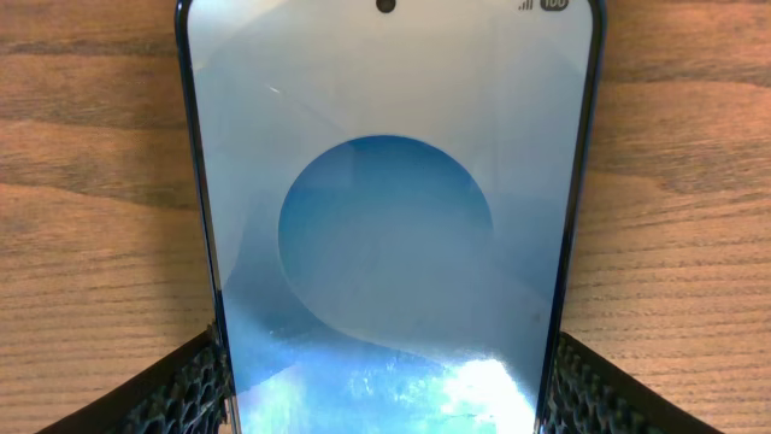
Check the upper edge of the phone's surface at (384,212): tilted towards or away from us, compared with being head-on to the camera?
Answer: towards
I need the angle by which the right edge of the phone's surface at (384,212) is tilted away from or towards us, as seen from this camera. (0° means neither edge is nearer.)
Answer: 1 deg towards
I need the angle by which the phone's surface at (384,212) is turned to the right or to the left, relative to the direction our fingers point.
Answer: 1 deg left
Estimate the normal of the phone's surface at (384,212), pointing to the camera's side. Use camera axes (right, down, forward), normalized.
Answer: (-0.02, 0.30, -0.95)
